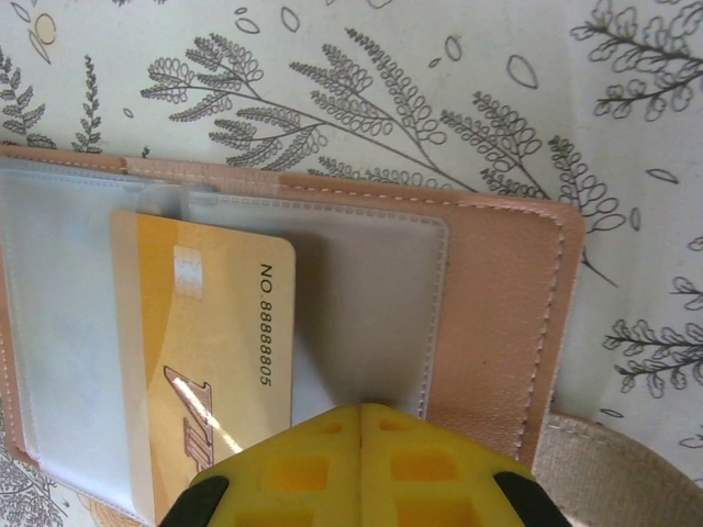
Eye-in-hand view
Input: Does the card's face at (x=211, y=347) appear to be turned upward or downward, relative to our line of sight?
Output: down
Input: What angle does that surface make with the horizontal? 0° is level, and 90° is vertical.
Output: 1 degree
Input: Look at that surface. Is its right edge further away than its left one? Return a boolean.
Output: false
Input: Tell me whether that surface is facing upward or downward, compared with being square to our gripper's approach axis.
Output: up
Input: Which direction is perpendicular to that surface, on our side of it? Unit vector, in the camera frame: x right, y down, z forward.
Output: [-0.37, 0.18, -0.91]
